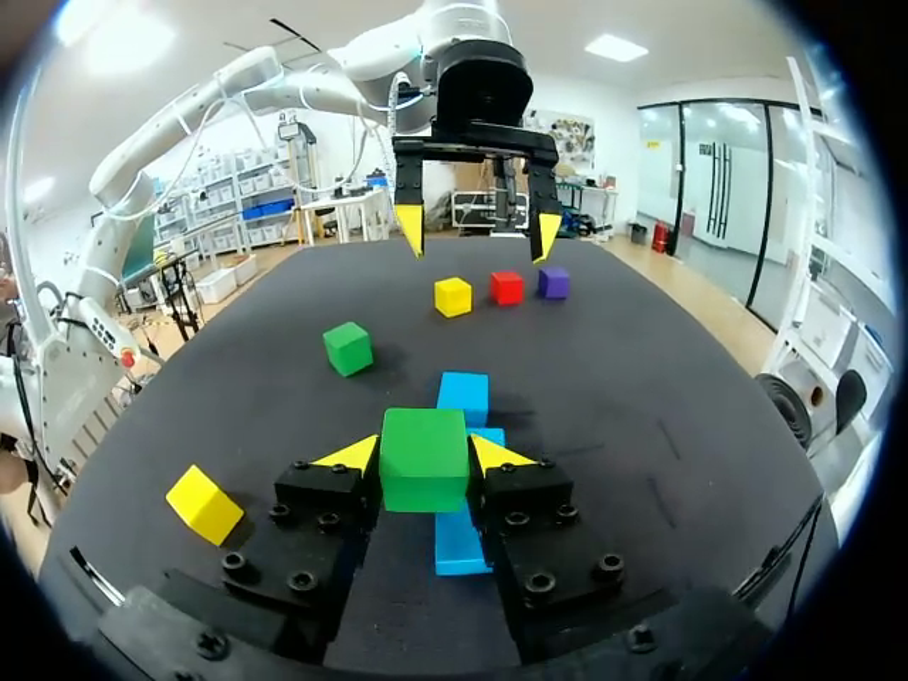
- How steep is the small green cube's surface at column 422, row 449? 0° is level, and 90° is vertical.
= 5 degrees
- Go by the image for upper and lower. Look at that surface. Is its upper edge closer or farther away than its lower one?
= Farther away
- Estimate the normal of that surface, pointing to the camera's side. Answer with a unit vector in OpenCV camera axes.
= (0.07, -0.81, -0.58)
